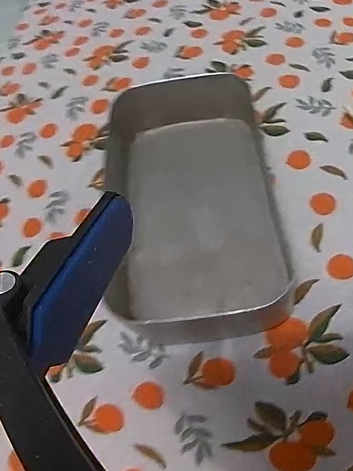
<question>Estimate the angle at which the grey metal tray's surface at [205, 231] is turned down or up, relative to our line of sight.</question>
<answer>28° up</answer>
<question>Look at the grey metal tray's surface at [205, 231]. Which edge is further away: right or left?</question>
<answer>left</answer>
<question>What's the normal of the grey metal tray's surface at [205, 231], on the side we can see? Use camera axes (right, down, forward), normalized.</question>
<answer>[-0.20, -0.46, -0.86]</answer>
